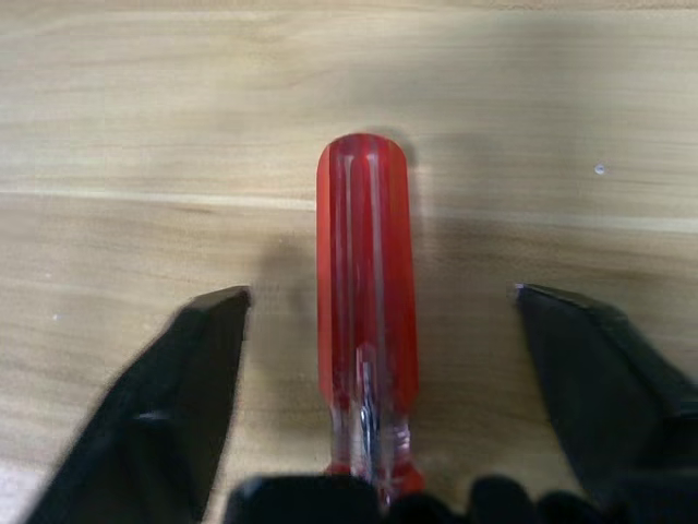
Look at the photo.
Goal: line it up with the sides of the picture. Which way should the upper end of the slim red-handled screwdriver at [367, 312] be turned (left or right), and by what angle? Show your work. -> Ends: upper [363, 133]; lower [371, 507]
Result: Turn it 1 degree right.
